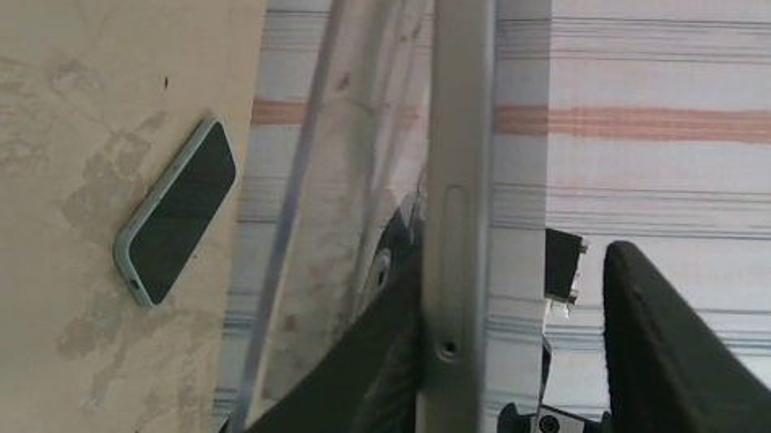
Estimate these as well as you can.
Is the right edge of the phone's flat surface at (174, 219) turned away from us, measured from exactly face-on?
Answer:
yes
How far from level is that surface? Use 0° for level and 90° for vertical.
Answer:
1 degree
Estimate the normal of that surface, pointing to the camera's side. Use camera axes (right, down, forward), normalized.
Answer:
[0.97, 0.06, -0.24]
